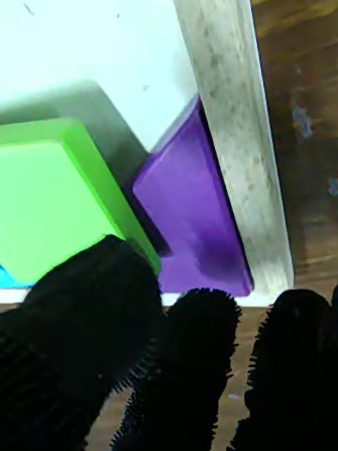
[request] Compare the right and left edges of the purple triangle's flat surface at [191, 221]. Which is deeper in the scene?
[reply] Left.
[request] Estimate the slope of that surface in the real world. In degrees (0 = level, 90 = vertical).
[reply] 2°.
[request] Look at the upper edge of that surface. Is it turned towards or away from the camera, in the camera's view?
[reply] Towards.
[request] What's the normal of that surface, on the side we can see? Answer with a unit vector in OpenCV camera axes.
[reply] [-0.18, 0.78, -0.60]
